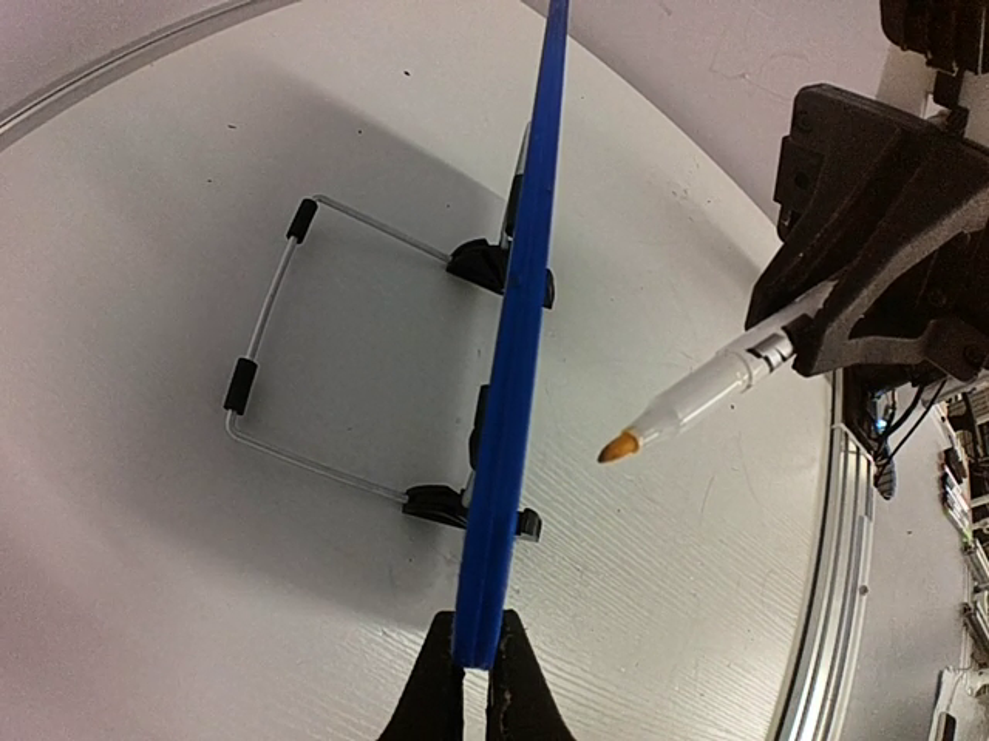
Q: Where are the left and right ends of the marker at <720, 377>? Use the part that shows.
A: <601, 464> and <834, 284>
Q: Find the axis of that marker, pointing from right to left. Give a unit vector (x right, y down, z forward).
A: [-0.83, 0.46, -0.32]
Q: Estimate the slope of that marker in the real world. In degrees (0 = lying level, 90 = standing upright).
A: 17°.
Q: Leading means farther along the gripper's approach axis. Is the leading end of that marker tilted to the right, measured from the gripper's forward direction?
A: Yes.
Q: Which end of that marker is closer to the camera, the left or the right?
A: Left.
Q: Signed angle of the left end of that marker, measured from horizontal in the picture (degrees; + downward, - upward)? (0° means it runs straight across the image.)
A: 38
